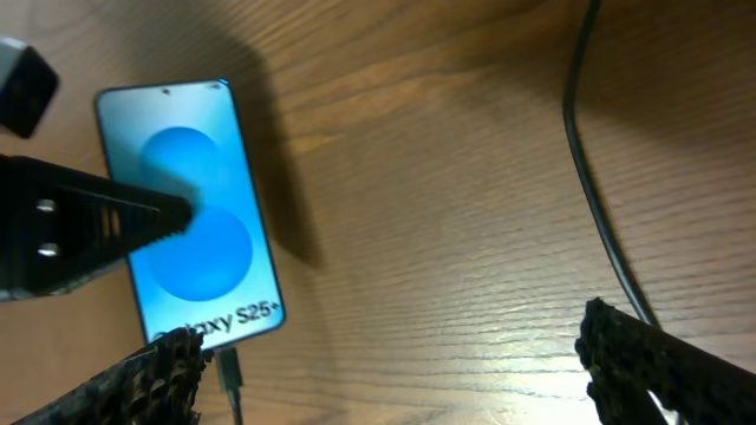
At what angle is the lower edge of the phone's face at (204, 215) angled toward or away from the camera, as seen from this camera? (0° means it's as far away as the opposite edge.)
toward by 6°
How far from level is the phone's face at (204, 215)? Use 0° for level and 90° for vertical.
49°
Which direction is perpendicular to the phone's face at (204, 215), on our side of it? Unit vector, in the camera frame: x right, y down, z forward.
x=0.33, y=-0.10, z=-0.94
